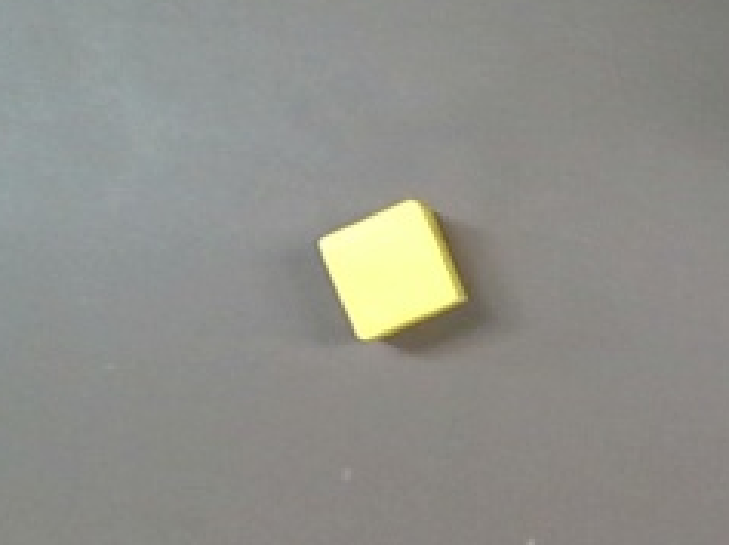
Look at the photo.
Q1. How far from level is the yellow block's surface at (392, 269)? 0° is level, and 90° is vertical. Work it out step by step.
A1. Normal (right, down, forward): x=-0.25, y=-0.01, z=-0.97
Up: x=-0.17, y=-0.03, z=-0.98
Result: 5 deg

